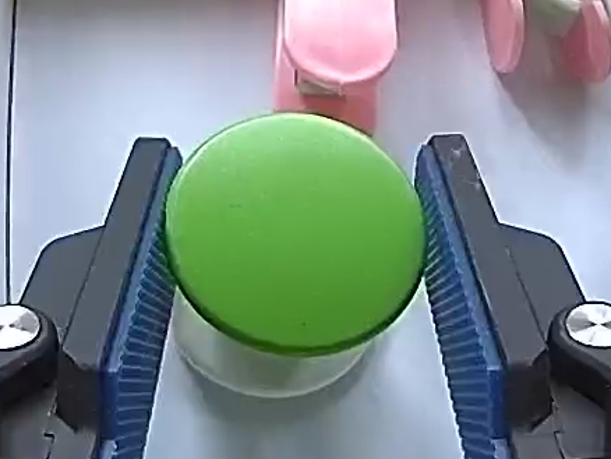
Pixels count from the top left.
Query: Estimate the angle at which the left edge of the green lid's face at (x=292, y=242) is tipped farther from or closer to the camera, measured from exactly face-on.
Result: 6° closer
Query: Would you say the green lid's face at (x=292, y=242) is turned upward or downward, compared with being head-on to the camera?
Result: up
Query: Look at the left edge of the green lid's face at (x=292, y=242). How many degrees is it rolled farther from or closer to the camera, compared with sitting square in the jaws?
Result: 5° closer
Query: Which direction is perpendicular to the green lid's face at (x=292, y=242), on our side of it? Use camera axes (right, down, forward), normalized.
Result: [0.11, -0.33, -0.94]
